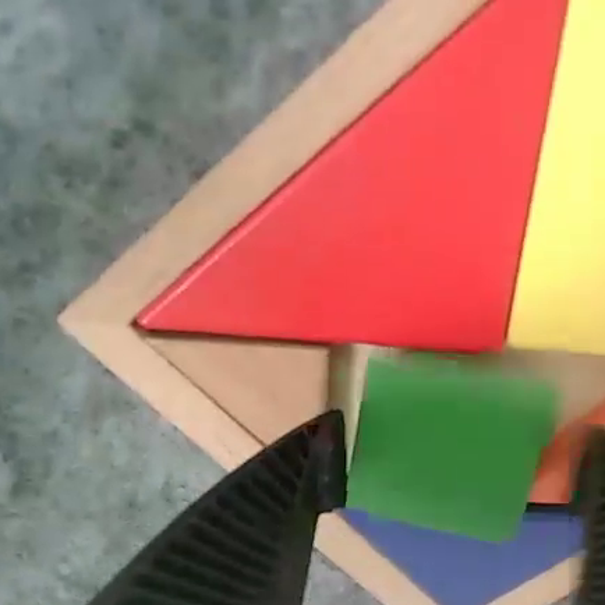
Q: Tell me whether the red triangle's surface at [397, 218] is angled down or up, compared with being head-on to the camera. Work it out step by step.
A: Normal (right, down, forward): x=-0.13, y=0.40, z=-0.91
Result: Down.
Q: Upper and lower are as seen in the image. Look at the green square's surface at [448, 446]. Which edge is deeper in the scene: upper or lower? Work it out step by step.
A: Normal (right, down, forward): x=-0.17, y=0.35, z=-0.92
Result: The lower edge.
